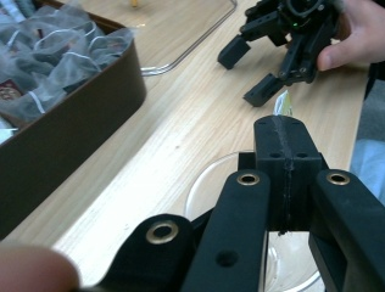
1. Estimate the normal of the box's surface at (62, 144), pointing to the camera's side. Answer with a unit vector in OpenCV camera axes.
[0.86, 0.39, -0.34]
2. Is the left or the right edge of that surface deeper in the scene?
right
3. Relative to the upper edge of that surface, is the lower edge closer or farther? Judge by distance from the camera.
farther
